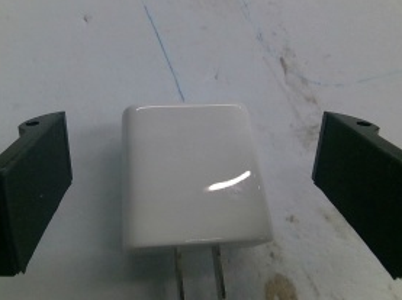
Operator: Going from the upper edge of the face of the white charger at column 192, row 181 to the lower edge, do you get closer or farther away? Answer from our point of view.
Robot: Closer
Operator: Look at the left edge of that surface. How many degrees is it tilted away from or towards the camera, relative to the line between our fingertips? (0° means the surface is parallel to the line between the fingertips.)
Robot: Towards by 1 degree
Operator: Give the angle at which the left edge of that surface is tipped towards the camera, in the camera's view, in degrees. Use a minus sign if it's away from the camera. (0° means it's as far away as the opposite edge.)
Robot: 6
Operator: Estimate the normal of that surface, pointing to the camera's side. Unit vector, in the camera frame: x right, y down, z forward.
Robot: x=0.12, y=-0.39, z=-0.91
